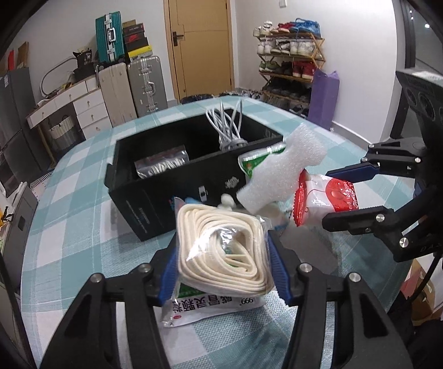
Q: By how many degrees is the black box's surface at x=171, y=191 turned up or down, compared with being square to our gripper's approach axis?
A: Down by 25 degrees
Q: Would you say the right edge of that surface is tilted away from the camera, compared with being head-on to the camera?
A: Yes
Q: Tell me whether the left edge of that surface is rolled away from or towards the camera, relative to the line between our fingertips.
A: Towards
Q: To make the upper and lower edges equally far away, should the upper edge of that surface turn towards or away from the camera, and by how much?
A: Turn it away from the camera by 38 degrees
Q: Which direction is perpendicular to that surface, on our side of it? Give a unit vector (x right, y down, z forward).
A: (0.44, 0.57, -0.70)
